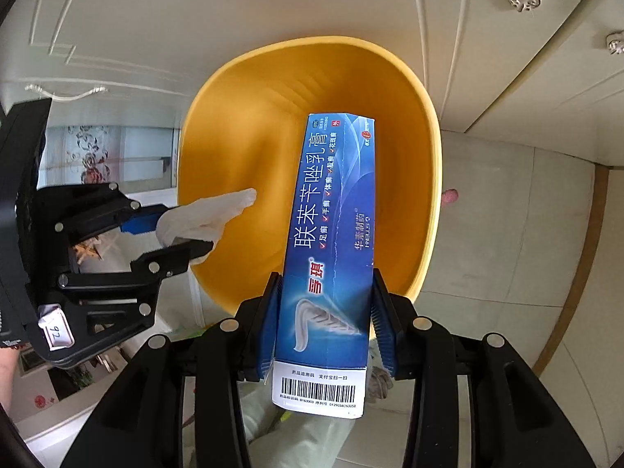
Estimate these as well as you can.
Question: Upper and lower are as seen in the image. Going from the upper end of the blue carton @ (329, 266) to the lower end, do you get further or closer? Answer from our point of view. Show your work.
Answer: Ends: lower (316, 417); upper (341, 112)
Axis, upper to lower (right, down, forward): x=-0.10, y=0.97, z=-0.24
Result: closer

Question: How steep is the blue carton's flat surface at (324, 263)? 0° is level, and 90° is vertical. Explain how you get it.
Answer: Normal (right, down, forward): x=-0.10, y=-0.24, z=-0.96
Up: x=-0.39, y=0.25, z=-0.89
Result: 34 degrees

